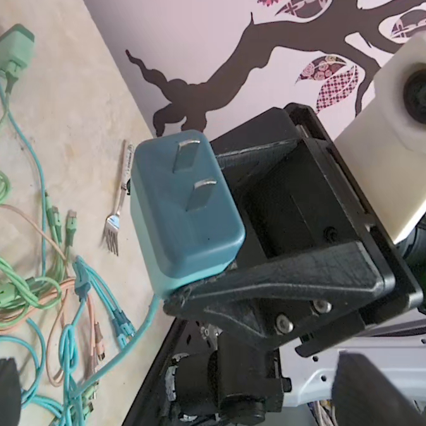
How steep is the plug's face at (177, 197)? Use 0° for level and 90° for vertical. 49°
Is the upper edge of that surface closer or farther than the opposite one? farther
